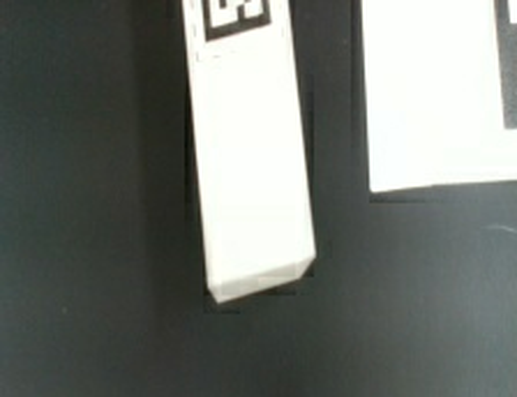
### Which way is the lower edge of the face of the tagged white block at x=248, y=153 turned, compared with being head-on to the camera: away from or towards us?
Towards.

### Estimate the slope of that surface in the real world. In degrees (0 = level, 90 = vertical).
1 deg.

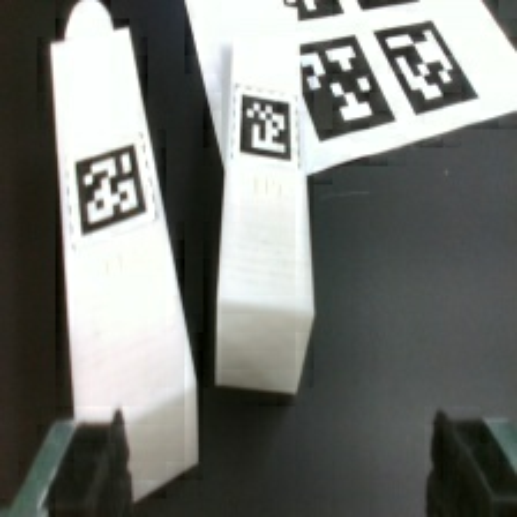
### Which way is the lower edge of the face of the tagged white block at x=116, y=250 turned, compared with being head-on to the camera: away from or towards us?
Towards.

